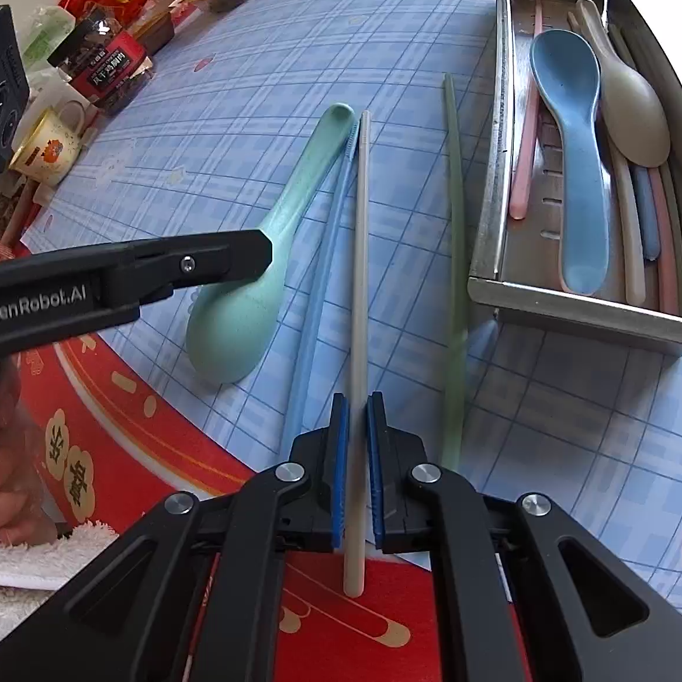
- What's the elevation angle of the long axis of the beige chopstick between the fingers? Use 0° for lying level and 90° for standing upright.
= 2°
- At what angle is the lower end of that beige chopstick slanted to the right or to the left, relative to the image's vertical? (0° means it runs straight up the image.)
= 1° to the left
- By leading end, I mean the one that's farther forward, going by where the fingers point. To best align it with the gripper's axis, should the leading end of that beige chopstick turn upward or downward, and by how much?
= turn it 56° downward
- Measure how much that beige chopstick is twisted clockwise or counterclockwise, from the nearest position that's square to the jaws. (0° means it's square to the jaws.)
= 1° clockwise
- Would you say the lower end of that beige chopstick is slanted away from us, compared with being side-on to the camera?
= no
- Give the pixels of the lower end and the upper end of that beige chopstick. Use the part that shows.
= (354,598) and (363,110)
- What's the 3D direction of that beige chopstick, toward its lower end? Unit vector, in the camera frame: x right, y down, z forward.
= [-0.03, 0.97, -0.25]
